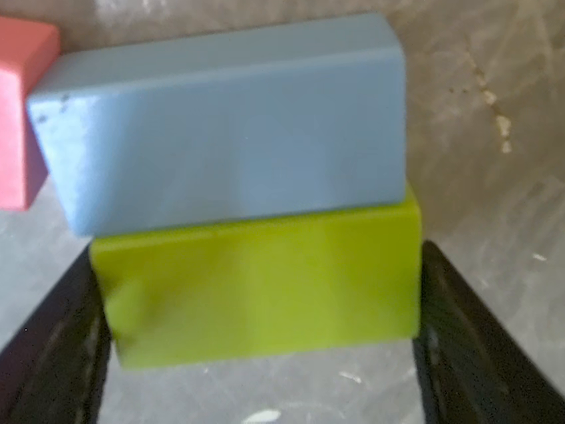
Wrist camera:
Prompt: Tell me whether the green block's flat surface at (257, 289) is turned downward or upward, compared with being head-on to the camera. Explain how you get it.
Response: Normal (right, down, forward): x=0.05, y=0.66, z=-0.75
Result: Downward

